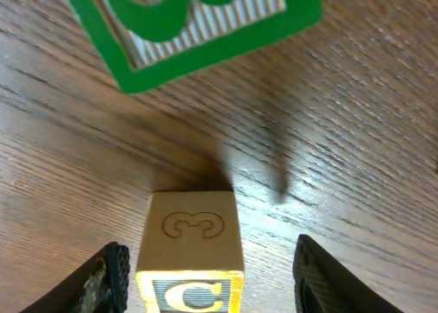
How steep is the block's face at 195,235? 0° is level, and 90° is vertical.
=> 88 deg.
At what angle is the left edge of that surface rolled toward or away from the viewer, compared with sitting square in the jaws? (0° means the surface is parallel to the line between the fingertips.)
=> 1 deg away.
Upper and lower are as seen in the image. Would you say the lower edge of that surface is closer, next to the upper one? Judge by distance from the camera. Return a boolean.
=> True
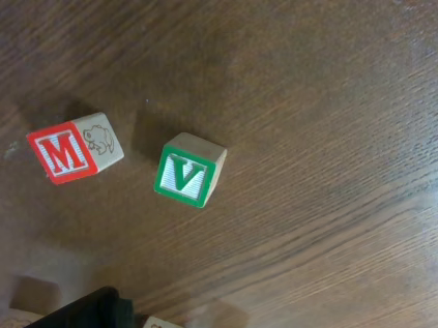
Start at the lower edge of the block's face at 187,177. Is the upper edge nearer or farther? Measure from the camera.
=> Nearer.
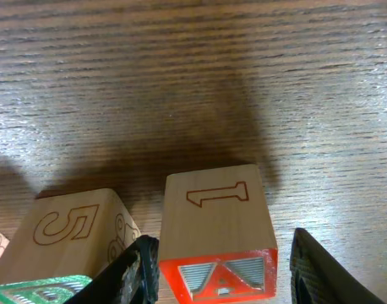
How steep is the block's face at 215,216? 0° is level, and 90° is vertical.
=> 86 deg.
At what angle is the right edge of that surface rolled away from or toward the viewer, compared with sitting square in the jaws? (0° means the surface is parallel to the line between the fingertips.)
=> 8 deg toward.
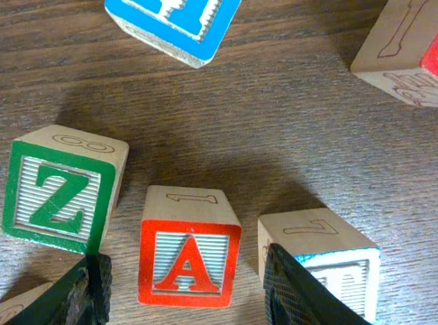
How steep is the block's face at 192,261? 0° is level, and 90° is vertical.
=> 1 deg.
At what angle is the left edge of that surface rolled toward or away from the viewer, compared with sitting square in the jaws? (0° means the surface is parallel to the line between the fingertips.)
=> 3 deg toward.
